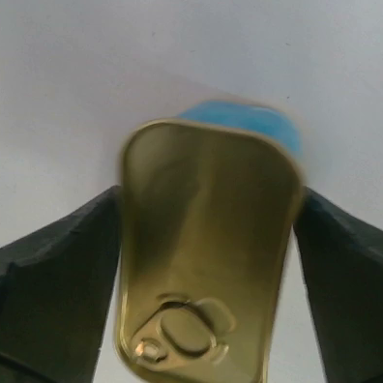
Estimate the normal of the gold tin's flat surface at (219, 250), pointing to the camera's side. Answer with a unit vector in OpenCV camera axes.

(-0.22, 0.31, -0.93)

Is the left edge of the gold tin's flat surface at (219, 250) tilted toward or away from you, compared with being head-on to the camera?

Away.

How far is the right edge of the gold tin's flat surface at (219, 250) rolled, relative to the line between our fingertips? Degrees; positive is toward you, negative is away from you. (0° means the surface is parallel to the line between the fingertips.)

10

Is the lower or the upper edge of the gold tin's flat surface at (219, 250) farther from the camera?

Lower.

